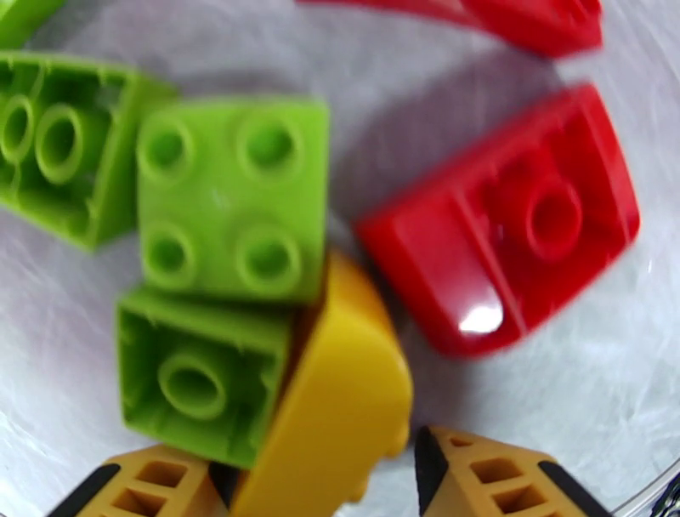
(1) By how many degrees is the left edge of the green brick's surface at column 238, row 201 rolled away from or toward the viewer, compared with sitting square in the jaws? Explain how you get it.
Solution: Normal (right, down, forward): x=0.08, y=0.26, z=-0.96
Line between the fingertips: x=1.00, y=0.00, z=0.04
Result: 3° toward the viewer
